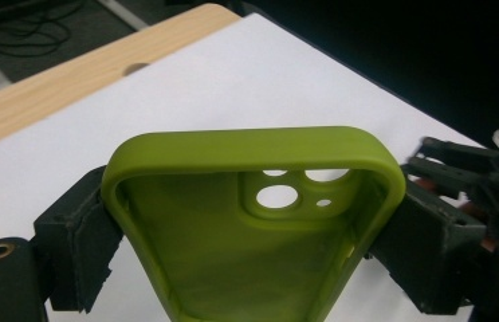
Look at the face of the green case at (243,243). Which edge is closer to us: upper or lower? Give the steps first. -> Normal (right, down, forward): [0.08, 0.63, -0.78]
Result: The upper edge.
